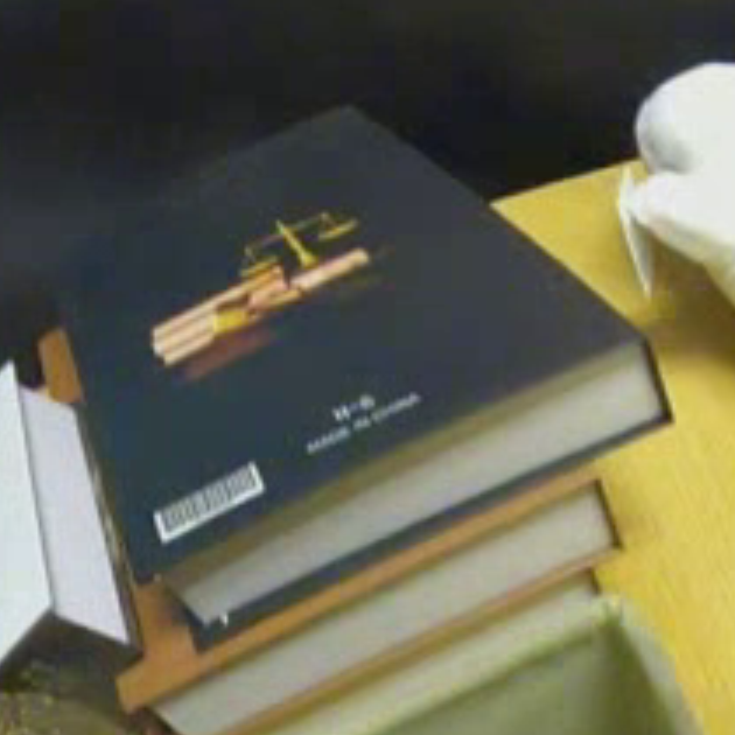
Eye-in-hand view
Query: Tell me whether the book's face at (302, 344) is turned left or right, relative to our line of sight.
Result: Left.
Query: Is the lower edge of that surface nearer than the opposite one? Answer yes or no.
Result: Yes.
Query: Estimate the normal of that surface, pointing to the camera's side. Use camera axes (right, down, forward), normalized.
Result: x=-0.39, y=-0.73, z=-0.56
